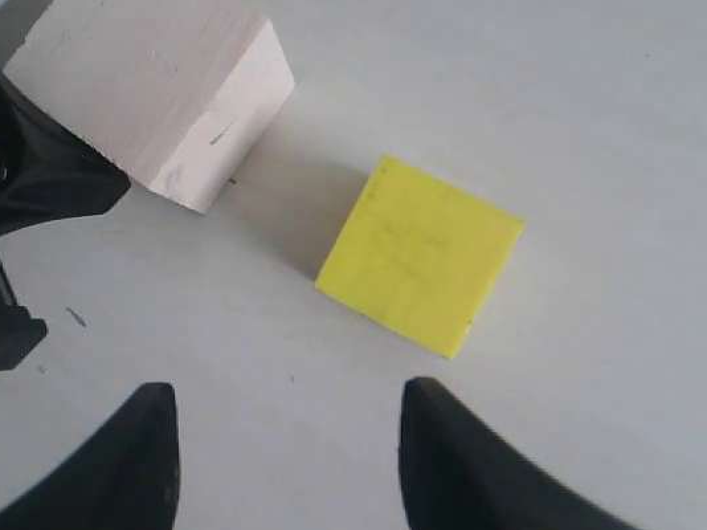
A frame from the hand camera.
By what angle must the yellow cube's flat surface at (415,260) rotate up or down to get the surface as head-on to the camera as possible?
turn it down by 3°
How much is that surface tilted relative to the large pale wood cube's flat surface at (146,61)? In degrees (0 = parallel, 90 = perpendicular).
1°
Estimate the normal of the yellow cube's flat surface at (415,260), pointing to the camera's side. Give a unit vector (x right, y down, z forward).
[-0.06, -0.05, -1.00]
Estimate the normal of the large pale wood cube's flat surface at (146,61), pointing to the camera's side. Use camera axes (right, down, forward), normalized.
[-0.06, -0.04, -1.00]
